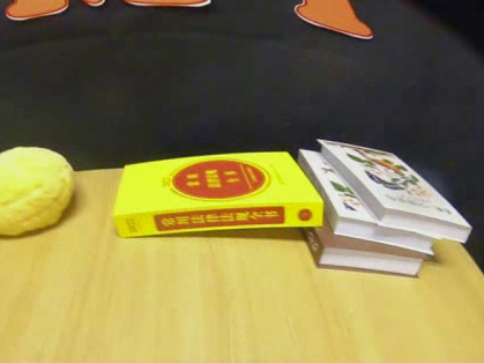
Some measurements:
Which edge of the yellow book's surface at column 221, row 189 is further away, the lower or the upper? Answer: Upper
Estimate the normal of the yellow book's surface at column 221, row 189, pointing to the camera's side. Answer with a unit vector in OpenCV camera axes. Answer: [-0.07, -0.88, -0.46]
